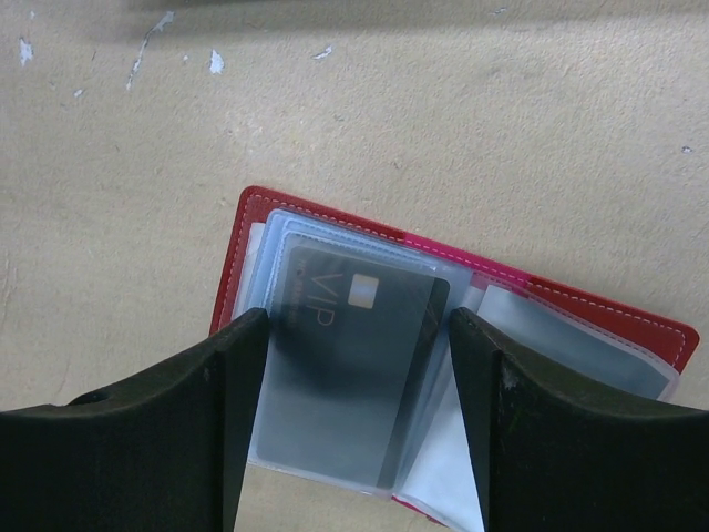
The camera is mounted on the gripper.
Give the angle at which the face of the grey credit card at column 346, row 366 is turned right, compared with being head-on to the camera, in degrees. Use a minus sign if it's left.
-5
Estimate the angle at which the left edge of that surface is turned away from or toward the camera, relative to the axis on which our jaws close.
2° away from the camera
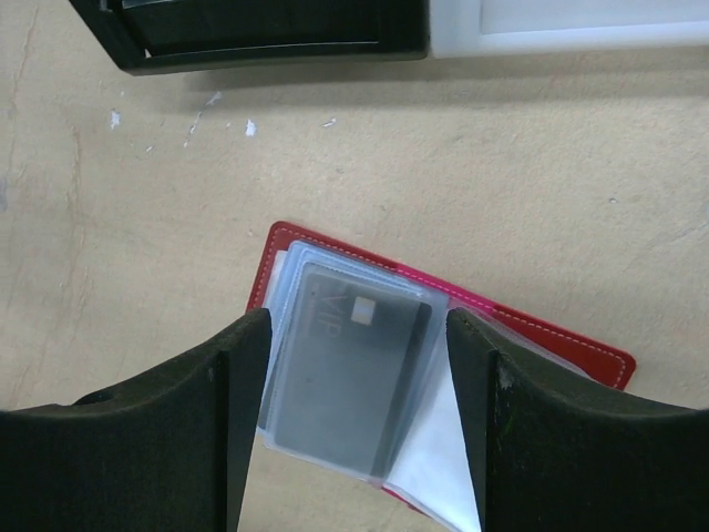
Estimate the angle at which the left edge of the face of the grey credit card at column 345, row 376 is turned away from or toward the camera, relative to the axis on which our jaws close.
15° away from the camera
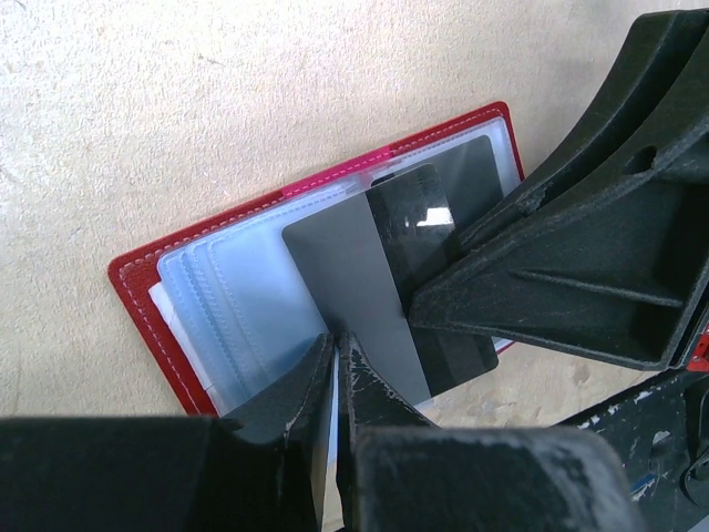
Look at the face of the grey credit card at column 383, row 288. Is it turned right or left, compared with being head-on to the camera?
Right
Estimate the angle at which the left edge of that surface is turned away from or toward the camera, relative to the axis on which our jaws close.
14° toward the camera
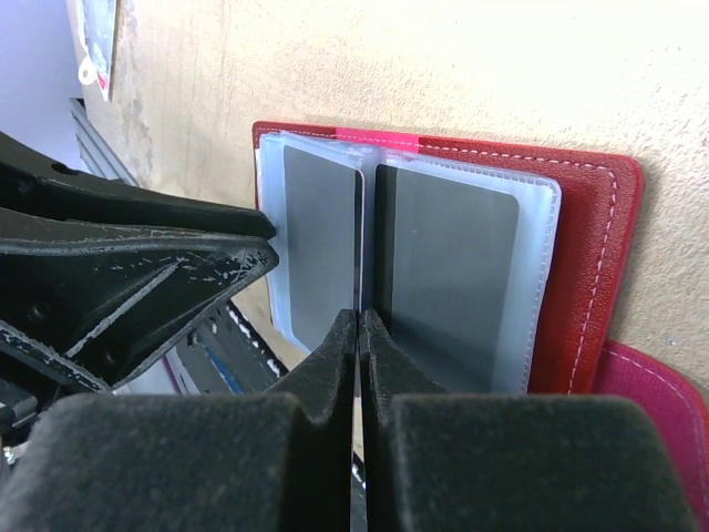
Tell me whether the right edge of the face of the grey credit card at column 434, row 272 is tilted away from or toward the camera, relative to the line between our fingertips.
Toward the camera
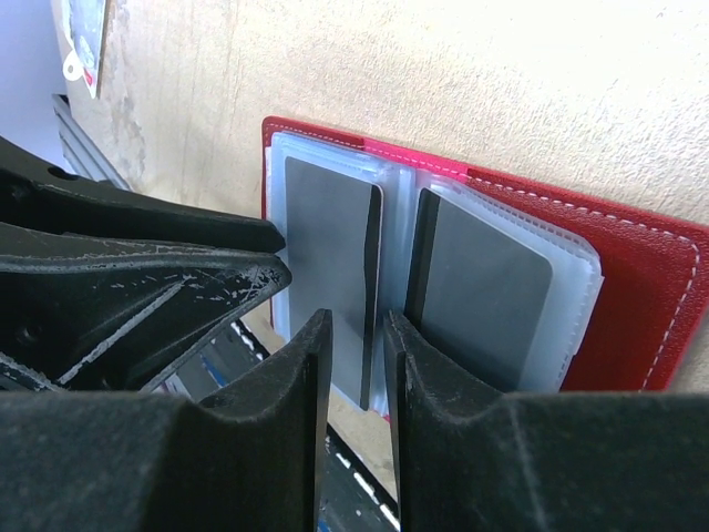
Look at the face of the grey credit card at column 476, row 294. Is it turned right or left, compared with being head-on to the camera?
Left
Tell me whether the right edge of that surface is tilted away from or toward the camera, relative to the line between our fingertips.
Toward the camera
